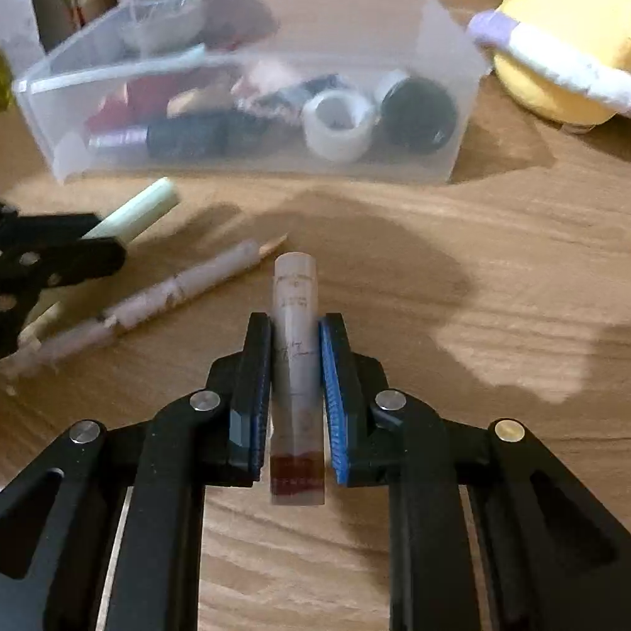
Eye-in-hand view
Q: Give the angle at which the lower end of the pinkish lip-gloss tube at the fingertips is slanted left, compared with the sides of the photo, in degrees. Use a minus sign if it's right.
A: -1
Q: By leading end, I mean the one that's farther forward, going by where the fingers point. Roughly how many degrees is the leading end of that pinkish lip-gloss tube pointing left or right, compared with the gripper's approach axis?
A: left by 1°
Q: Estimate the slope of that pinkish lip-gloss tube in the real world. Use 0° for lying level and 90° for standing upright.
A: 3°
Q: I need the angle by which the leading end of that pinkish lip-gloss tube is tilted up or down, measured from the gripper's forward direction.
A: up by 36°
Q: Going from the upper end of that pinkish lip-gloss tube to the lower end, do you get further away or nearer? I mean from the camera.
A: nearer
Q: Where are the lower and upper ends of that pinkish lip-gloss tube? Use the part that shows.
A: 299,505 and 293,251
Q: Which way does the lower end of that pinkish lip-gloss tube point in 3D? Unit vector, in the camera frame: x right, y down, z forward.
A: [0.05, 0.89, -0.46]
